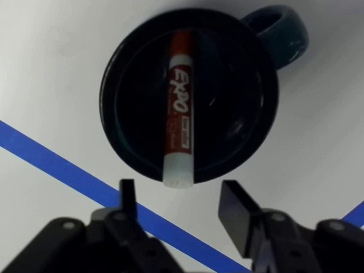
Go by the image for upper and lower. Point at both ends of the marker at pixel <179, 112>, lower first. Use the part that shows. <177, 188> and <181, 30>
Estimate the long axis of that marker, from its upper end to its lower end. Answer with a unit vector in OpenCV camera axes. x=-0.01, y=0.90, z=-0.43
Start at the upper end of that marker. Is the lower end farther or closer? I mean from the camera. Closer
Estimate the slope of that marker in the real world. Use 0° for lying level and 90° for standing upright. 49°
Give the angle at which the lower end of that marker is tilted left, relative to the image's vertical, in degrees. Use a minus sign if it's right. 1
